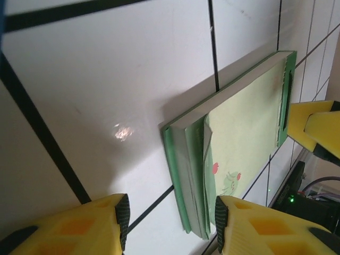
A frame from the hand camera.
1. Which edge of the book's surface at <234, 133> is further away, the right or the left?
right
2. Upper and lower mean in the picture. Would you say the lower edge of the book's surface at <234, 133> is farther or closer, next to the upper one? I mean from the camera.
farther
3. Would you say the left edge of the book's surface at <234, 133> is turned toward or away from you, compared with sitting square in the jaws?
toward
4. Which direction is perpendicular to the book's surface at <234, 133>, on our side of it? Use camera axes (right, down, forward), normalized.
x=0.70, y=0.24, z=-0.67
